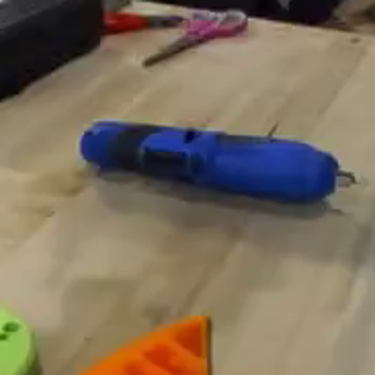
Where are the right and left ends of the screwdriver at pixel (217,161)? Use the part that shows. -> (353,183) and (81,139)
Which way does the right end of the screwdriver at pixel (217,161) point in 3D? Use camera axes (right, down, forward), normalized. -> (0.93, 0.16, -0.32)
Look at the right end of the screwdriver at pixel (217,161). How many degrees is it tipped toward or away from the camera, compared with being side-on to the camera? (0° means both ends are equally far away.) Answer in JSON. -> {"direction": "toward", "degrees": 18}
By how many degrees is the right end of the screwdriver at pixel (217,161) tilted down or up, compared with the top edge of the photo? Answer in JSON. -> {"direction": "down", "degrees": 9}
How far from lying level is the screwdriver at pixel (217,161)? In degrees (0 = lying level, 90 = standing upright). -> 1 degree.
